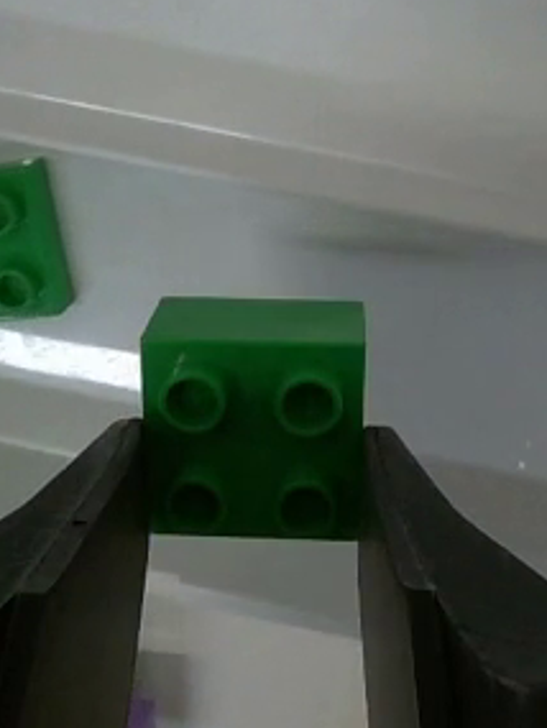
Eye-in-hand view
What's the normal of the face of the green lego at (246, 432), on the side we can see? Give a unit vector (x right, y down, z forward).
x=-0.03, y=0.25, z=-0.97
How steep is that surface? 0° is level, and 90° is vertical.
11 degrees
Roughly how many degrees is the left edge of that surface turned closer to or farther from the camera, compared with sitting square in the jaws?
0 degrees
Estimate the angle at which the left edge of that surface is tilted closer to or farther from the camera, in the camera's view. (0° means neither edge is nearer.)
3 degrees farther from the camera
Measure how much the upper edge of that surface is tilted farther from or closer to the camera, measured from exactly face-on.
18 degrees closer to the camera
